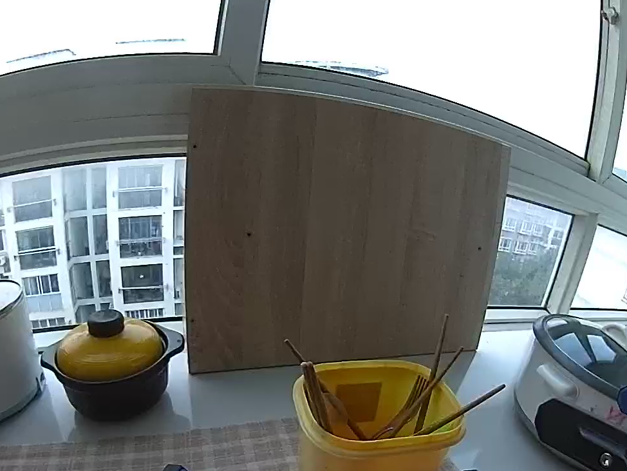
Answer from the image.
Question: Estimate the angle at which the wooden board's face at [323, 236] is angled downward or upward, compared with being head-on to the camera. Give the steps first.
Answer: Normal (right, down, forward): (0.33, 0.14, -0.93)
Result: down by 9°

